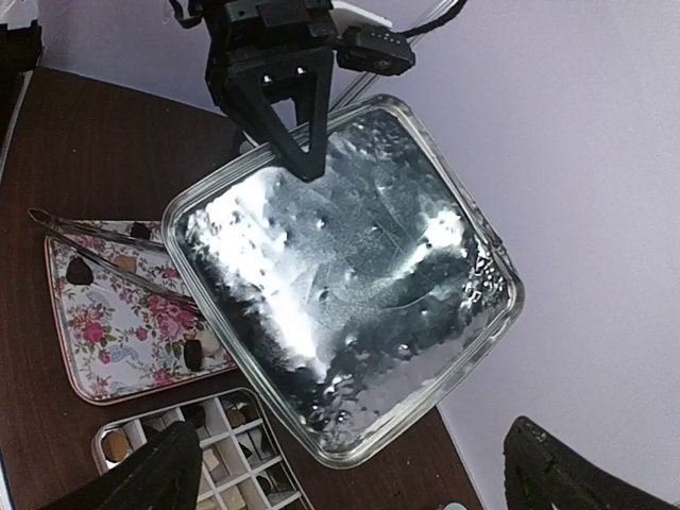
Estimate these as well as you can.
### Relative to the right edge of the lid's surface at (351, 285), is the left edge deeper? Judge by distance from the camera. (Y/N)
N

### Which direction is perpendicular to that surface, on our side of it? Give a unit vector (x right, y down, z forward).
(0.27, -0.19, -0.94)

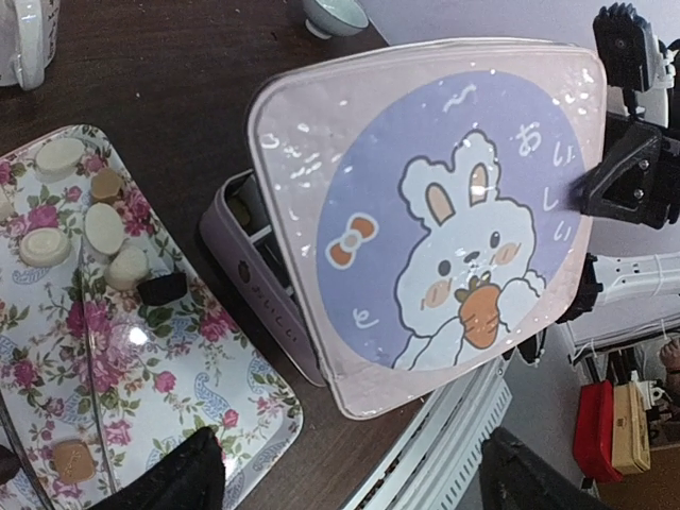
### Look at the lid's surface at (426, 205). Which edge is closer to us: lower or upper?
The upper edge.

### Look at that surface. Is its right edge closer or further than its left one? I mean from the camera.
Further.

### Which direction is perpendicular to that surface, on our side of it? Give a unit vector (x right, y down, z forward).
(0.29, 0.42, -0.86)

